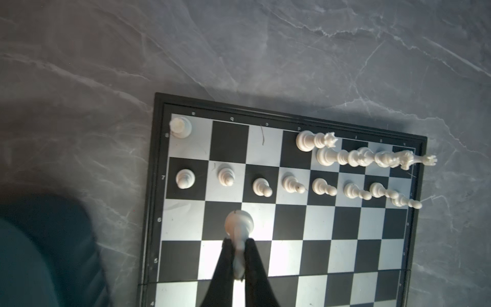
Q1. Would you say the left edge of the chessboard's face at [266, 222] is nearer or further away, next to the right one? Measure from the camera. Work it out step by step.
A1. Normal (right, down, forward): [0.24, 0.06, -0.97]
Result: nearer

